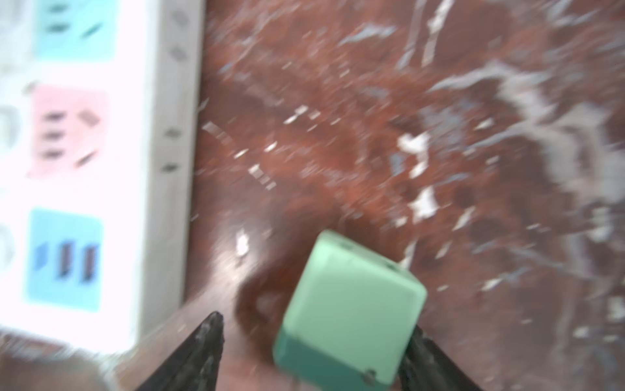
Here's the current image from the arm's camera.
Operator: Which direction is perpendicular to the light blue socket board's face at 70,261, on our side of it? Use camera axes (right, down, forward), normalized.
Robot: [-0.09, 0.03, -1.00]
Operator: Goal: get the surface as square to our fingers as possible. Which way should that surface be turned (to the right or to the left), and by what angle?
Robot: turn it to the right by 8 deg
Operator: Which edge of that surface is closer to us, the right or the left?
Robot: the right edge
